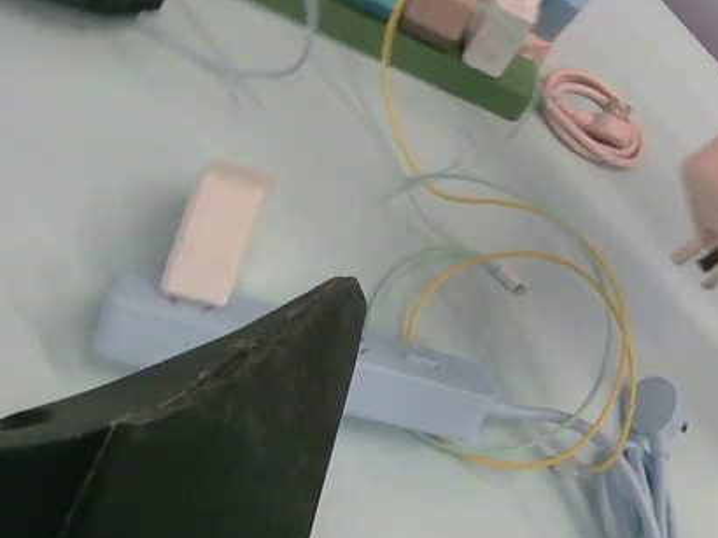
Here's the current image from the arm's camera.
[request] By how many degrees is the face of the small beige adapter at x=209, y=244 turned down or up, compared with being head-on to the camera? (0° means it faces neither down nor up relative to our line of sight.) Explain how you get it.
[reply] Normal (right, down, forward): (0.16, 0.17, -0.97)
Result: Down by 8 degrees.
